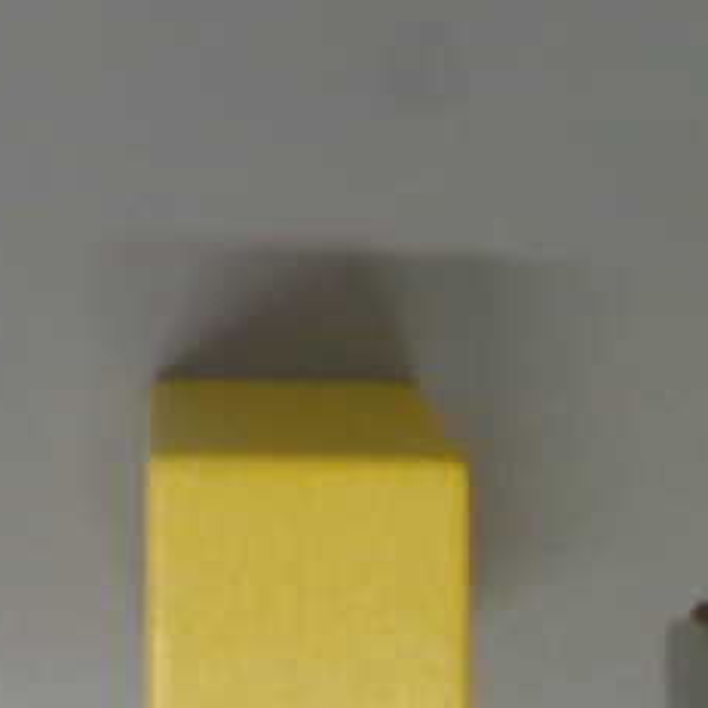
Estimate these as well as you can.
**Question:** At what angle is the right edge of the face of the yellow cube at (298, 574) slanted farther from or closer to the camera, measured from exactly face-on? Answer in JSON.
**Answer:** {"direction": "farther", "degrees": 6}

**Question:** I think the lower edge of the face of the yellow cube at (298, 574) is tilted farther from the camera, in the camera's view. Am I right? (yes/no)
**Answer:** Yes

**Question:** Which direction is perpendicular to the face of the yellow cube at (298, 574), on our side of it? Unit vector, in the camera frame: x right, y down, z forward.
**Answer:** x=0.13, y=0.21, z=-0.97

